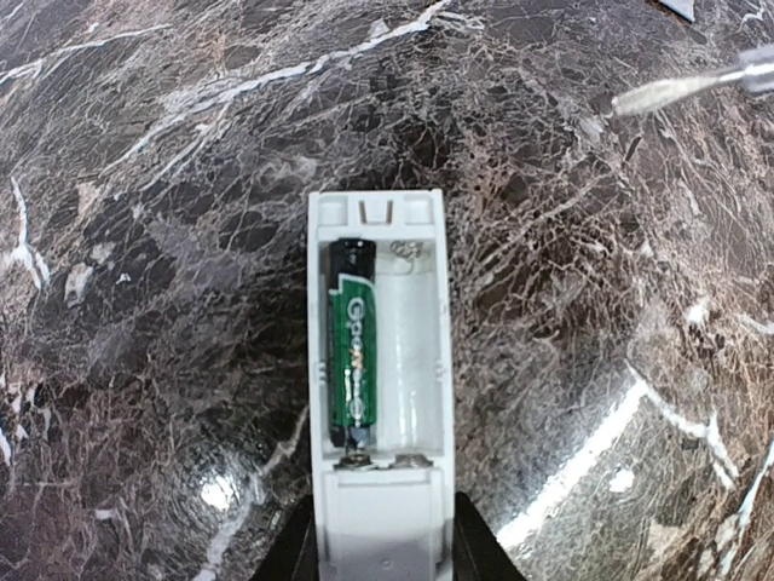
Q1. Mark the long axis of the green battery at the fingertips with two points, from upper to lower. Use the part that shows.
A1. column 351, row 239 and column 355, row 448

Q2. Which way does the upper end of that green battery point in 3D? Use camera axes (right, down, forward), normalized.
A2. [-0.03, -0.98, 0.20]

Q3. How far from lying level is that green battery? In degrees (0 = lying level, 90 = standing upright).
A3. 4°

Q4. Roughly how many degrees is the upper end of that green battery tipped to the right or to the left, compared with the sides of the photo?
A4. 1° left

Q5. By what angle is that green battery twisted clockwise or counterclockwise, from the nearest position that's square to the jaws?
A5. 1° CCW

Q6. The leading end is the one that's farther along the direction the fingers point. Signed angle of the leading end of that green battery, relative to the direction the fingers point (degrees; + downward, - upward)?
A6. -55

